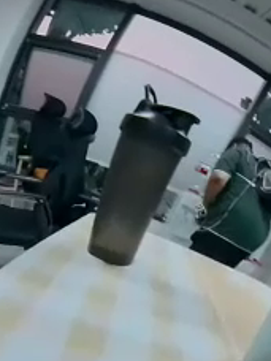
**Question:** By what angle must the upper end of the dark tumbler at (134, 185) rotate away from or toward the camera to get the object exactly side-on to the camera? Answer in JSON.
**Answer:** {"turn": "away", "degrees": 8}

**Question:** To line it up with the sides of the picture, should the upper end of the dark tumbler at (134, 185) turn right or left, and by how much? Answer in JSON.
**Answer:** {"turn": "left", "degrees": 20}

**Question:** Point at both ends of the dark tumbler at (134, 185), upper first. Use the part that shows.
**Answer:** (168, 103) and (109, 263)

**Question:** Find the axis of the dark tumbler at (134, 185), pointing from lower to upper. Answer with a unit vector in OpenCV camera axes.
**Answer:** (0.34, -0.93, -0.11)

